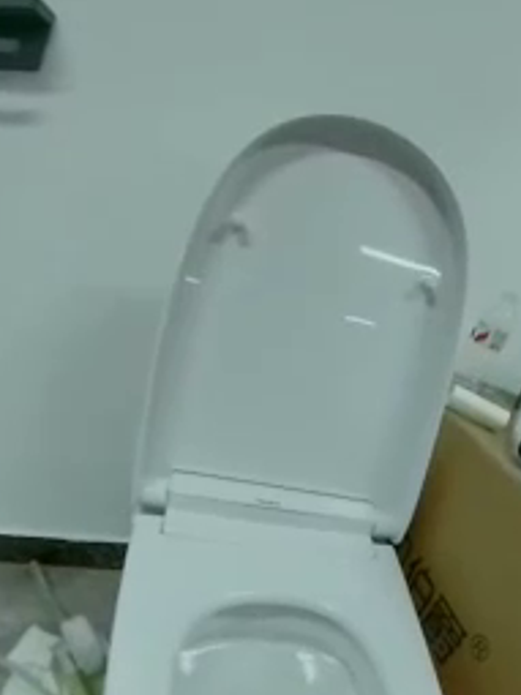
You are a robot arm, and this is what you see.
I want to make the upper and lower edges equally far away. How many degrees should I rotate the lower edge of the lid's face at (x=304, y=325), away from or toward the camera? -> turn it toward the camera by 1 deg
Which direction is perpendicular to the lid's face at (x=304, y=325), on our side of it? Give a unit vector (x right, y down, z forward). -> x=0.07, y=0.07, z=-1.00
